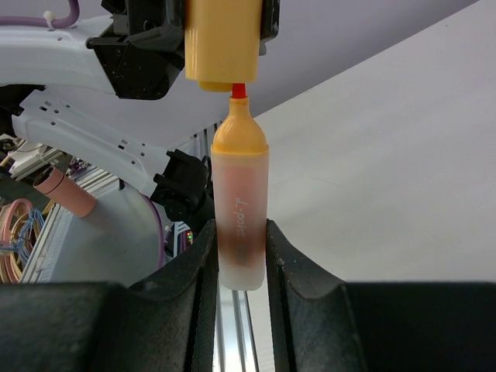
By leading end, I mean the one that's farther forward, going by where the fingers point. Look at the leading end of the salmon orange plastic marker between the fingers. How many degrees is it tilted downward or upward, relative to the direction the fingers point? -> 64° up
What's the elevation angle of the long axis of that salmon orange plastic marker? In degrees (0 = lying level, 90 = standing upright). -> 55°
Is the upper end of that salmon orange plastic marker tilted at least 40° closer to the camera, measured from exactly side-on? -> No
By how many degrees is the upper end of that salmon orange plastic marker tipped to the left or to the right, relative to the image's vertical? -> 2° left
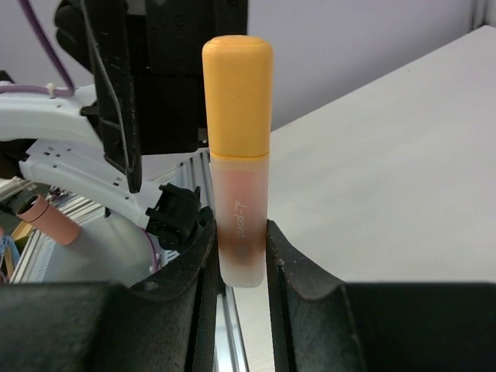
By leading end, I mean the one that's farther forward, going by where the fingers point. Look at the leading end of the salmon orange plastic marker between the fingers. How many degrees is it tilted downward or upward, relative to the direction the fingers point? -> 71° up
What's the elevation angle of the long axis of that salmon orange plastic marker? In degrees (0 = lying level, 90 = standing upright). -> 61°
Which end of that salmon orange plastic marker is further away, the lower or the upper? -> Lower
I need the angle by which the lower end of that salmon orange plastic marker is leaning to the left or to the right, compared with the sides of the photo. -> 0°
